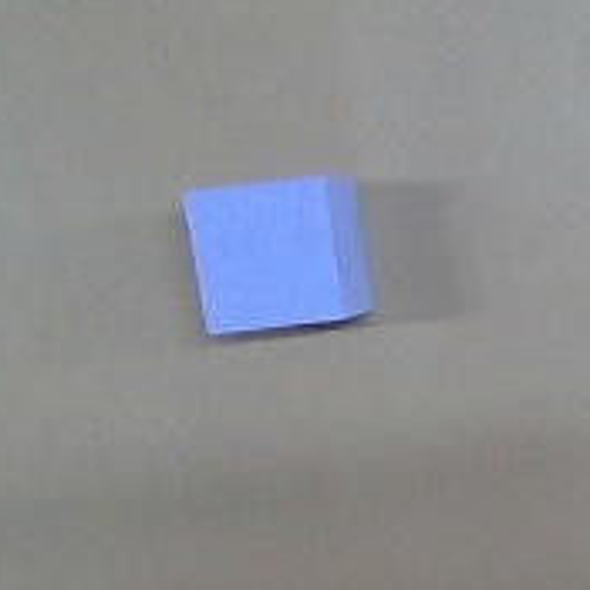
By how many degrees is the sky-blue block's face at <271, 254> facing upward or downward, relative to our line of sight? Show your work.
Normal (right, down, forward): x=-0.25, y=0.08, z=-0.97
Result: 3° down
